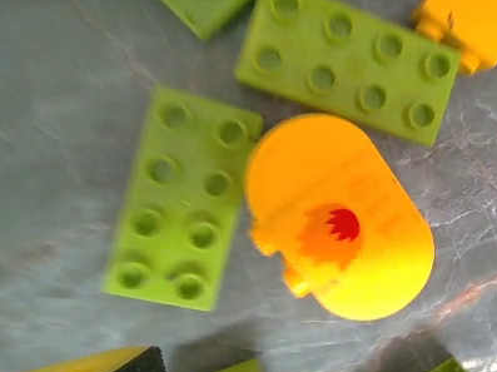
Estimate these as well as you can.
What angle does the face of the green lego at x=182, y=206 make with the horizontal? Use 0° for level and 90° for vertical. 0°.
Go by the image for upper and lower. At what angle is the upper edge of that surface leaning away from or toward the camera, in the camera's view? Toward the camera by 7°.
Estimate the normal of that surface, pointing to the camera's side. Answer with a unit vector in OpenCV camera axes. x=-0.02, y=0.09, z=-1.00
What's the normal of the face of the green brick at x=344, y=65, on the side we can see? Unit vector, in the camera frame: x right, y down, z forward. x=-0.03, y=0.10, z=-0.99
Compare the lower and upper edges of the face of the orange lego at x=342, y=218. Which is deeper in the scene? The lower edge.
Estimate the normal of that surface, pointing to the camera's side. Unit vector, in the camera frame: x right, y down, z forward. x=-0.06, y=0.12, z=-0.99
